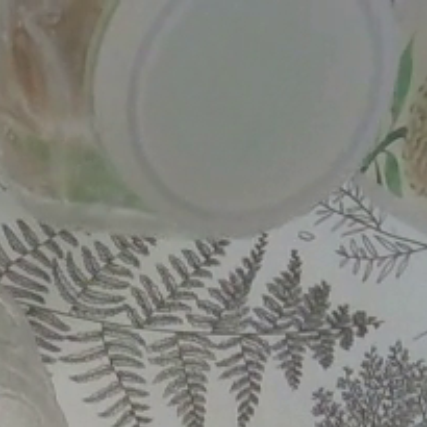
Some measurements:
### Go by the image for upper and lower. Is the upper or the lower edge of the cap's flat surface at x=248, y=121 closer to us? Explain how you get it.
Normal (right, down, forward): x=0.26, y=0.24, z=-0.94
Result: Upper

